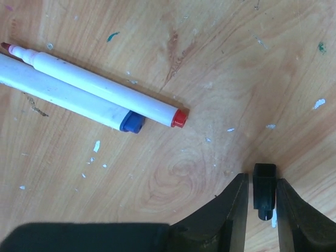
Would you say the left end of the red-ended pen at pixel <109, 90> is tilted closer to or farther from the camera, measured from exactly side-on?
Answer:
farther from the camera
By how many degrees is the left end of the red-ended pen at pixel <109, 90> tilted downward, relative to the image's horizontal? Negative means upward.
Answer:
-23
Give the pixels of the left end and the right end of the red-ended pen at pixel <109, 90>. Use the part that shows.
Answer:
<0, 44> and <185, 122>
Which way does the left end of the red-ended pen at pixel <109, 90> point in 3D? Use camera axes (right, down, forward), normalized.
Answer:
(-0.90, -0.38, 0.21)
